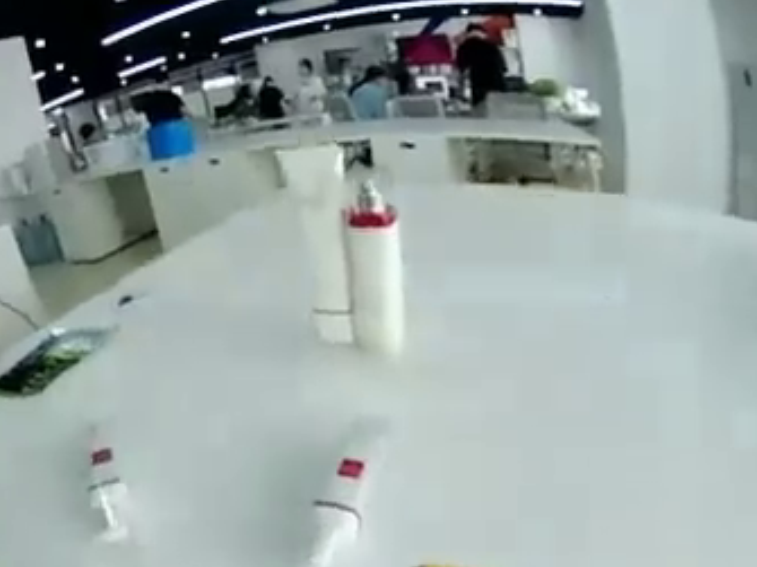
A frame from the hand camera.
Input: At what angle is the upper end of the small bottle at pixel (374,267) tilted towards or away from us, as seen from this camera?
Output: towards by 19 deg
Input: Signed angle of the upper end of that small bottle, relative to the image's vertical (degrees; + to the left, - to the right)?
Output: 4
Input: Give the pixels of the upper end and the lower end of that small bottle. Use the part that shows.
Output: (365,179) and (379,356)
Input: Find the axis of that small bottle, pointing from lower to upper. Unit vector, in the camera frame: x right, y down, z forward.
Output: [-0.05, -0.94, -0.34]
